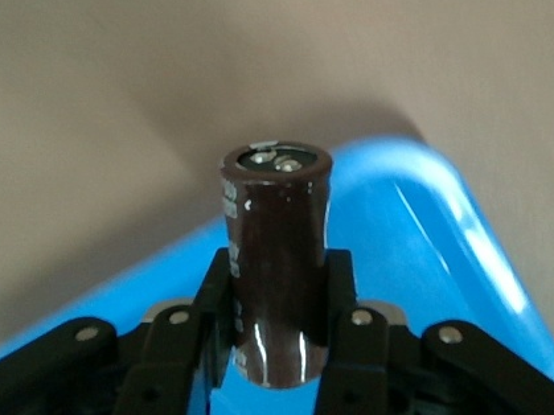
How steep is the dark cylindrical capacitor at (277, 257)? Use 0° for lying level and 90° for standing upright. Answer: 1 degree
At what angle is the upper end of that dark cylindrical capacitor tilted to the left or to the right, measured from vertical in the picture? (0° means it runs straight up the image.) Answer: 1 degree left
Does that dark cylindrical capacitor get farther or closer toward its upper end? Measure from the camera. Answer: closer
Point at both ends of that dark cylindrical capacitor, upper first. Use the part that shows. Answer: (274, 142) and (279, 388)
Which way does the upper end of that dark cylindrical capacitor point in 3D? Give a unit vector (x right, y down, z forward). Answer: [-0.03, -0.93, -0.36]
